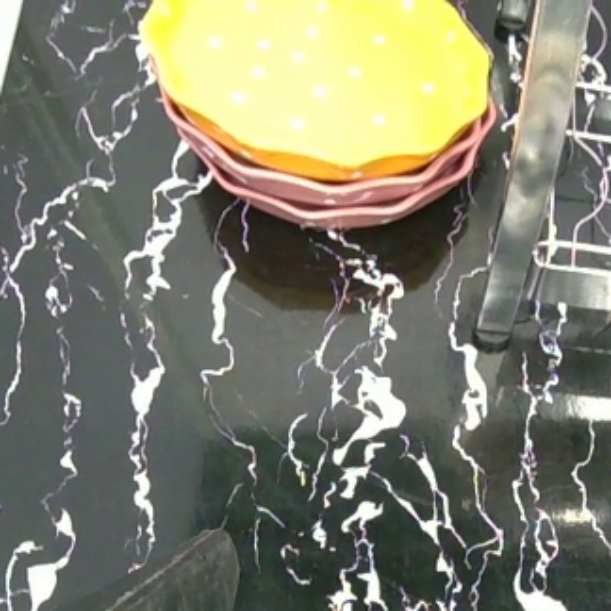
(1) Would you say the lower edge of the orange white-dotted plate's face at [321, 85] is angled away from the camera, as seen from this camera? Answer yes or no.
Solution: No
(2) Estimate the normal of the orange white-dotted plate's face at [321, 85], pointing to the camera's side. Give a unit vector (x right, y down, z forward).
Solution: (0.04, -0.65, -0.76)
